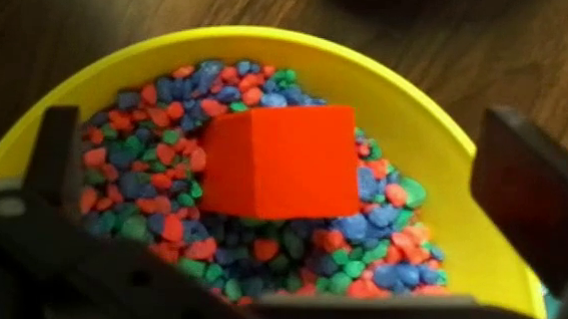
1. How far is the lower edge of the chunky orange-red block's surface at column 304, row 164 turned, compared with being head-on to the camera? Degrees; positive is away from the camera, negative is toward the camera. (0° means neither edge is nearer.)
0
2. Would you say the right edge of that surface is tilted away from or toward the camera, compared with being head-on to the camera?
Away from the camera.
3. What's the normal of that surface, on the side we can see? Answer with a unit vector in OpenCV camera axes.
x=0.38, y=0.00, z=-0.92
